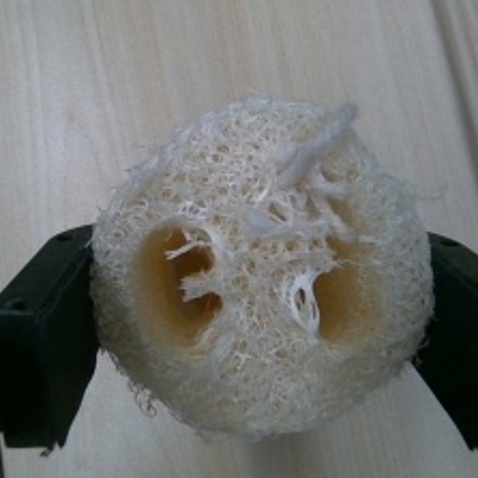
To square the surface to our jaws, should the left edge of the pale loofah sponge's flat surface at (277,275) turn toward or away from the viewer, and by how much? Turn it toward the viewer by 9 deg.
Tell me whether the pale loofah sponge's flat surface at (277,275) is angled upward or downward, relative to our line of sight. Downward.
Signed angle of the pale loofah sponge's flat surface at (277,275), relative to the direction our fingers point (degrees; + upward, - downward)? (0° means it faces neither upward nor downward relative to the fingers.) 16
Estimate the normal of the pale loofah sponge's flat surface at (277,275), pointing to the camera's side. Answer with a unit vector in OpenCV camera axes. [-0.08, 0.08, -0.99]
